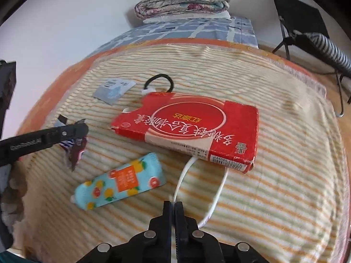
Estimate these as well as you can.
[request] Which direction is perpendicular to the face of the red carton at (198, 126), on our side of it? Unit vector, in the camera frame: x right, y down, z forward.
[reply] (-0.13, -0.67, -0.73)
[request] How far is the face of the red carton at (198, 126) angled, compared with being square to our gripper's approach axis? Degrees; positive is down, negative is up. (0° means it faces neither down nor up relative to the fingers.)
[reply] -44
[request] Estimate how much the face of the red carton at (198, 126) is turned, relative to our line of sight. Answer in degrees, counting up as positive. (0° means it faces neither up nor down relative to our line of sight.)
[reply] 44
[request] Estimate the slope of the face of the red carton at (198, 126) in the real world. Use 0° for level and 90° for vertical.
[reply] 6°
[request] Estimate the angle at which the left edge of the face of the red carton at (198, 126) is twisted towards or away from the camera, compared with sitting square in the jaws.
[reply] 9° away
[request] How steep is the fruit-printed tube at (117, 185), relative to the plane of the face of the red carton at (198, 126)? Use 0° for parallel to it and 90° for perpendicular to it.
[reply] 3°
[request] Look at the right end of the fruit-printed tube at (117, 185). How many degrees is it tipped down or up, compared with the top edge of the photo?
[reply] 22° up
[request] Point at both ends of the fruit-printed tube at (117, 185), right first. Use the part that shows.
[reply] (161, 167) and (73, 203)
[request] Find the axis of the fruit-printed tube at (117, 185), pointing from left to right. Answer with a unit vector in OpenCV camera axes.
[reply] (0.92, -0.33, 0.21)
